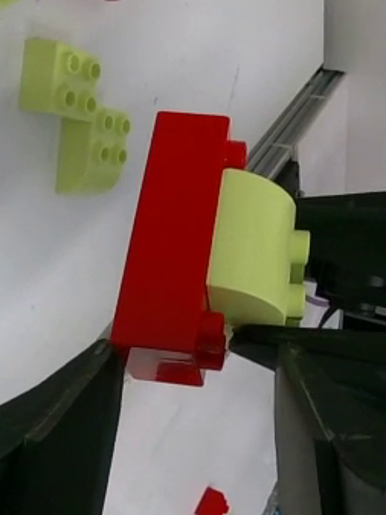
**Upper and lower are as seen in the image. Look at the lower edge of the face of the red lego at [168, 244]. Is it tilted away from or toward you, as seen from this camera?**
Toward

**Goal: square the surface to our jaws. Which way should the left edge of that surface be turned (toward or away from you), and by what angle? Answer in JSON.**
{"turn": "toward", "degrees": 3}

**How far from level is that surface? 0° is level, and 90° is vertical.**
77 degrees

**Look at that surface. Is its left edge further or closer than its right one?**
Further

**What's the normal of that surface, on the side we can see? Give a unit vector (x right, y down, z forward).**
[-0.09, -0.42, -0.90]

